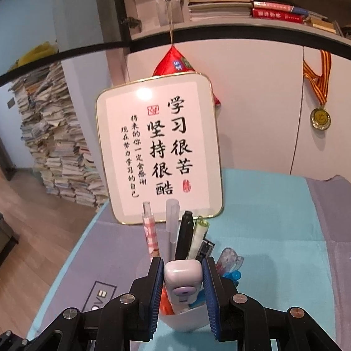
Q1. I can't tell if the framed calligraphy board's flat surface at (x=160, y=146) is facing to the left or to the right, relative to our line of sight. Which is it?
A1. Left.

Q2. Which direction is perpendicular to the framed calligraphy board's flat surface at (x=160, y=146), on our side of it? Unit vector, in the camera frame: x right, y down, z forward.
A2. x=-0.09, y=0.15, z=-0.98

